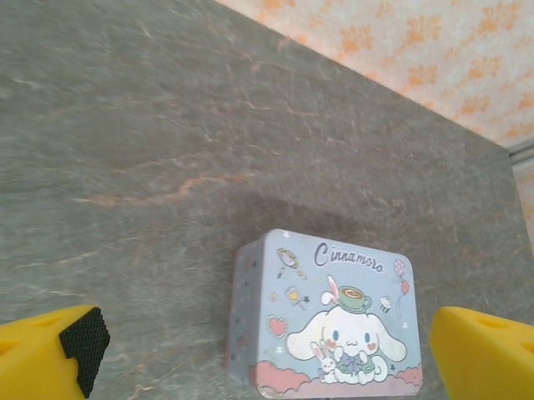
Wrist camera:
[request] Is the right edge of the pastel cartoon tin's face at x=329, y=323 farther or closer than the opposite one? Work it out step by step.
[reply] Normal (right, down, forward): [0.46, -0.30, -0.84]
Result: farther
